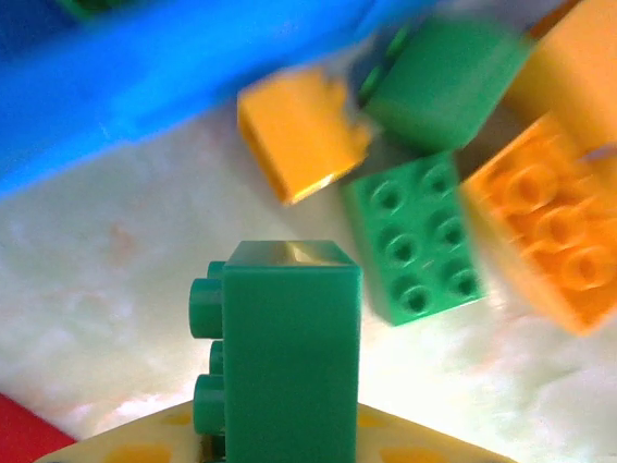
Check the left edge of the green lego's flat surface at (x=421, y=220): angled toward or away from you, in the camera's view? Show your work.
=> Normal (right, down, forward): (0.10, -0.01, -0.99)
Result: toward
